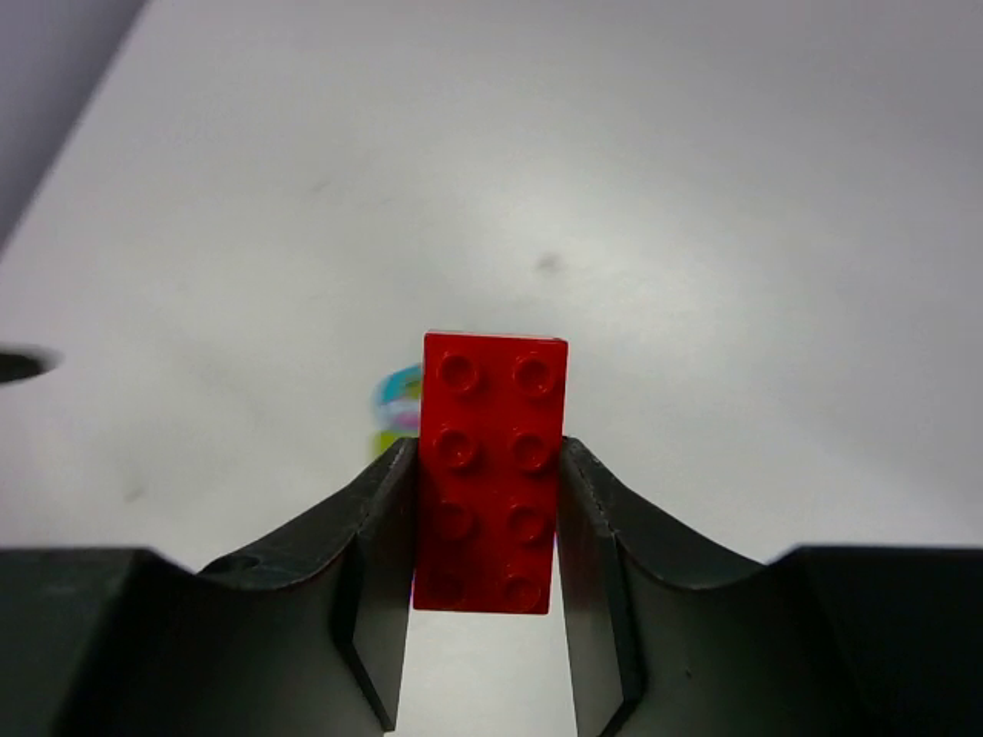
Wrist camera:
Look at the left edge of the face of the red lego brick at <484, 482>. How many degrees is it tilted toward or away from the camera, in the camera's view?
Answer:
1° toward
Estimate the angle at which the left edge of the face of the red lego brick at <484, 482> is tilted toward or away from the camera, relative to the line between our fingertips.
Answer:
2° toward
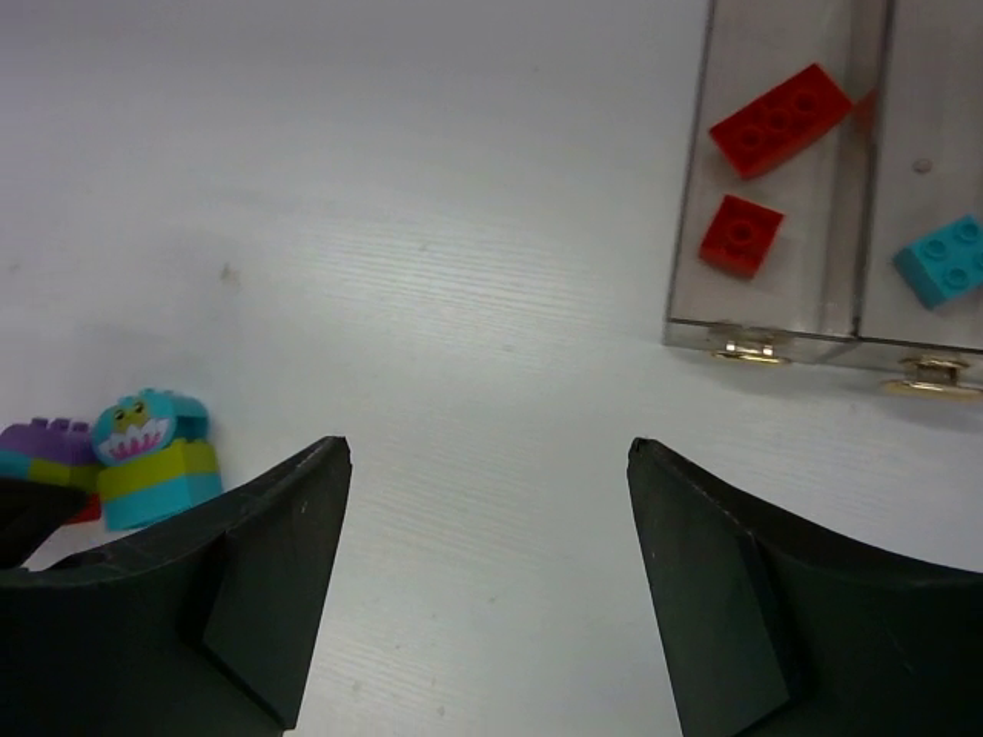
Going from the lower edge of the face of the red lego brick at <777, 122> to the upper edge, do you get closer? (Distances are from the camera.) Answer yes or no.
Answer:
no
